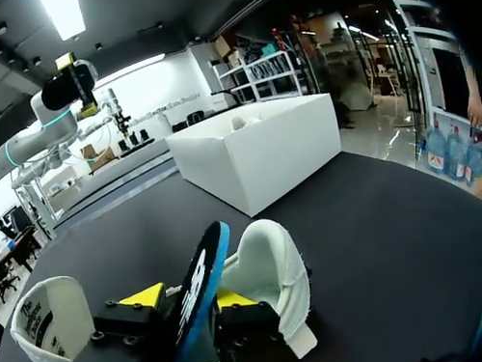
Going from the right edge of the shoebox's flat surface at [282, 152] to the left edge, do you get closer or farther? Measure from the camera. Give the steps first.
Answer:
Normal (right, down, forward): x=0.56, y=0.24, z=-0.79
Result: closer
